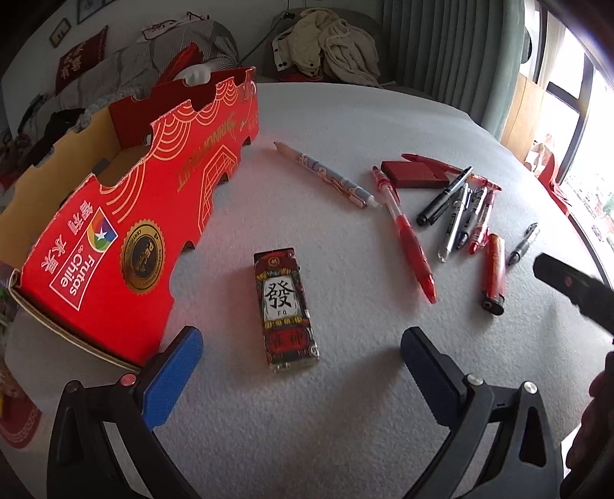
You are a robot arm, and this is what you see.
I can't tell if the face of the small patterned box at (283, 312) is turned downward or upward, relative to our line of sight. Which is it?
Up

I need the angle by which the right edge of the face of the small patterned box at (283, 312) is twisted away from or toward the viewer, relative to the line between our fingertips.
Toward by 1°

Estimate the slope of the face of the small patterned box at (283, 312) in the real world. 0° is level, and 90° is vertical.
1°

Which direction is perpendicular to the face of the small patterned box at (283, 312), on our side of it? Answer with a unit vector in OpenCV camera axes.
(0.02, -0.64, -0.77)

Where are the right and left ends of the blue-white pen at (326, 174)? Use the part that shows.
(377, 209) and (274, 142)

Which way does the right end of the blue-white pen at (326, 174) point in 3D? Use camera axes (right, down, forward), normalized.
(0.63, 0.62, -0.48)

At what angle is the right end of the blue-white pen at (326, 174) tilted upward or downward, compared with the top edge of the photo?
Down by 33°

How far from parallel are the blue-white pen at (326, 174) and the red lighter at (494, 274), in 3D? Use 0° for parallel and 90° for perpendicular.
72°

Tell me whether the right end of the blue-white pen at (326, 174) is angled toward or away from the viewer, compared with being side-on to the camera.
Toward

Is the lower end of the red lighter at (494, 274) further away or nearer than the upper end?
Nearer

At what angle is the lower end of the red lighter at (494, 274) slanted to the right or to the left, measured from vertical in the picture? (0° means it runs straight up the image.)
Left by 2°

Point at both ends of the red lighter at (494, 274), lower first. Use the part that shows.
(491, 314) and (494, 233)

